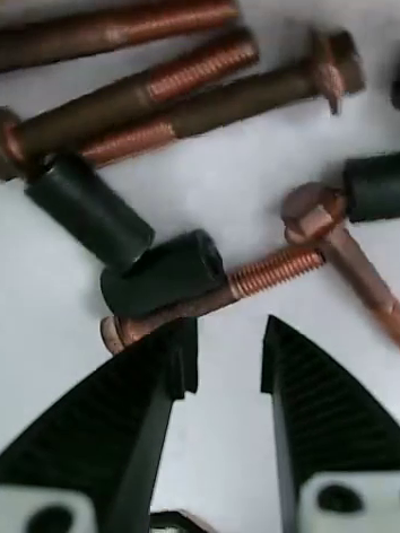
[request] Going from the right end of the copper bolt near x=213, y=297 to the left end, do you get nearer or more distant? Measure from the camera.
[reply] More distant.
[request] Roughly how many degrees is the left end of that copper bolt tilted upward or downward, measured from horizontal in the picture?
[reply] Down by 23°.
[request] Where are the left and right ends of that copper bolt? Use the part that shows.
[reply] x=104, y=344 and x=320, y=251
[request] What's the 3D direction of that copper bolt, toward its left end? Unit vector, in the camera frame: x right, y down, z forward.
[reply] x=-0.89, y=0.40, z=0.22
